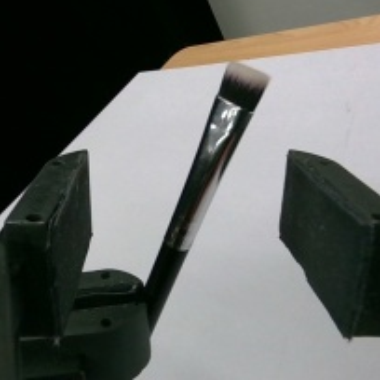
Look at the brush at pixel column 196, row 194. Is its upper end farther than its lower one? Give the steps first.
Ends: upper column 250, row 67; lower column 141, row 325
Axis, lower to upper (right, down, forward): x=0.35, y=-0.84, z=-0.42
Result: No

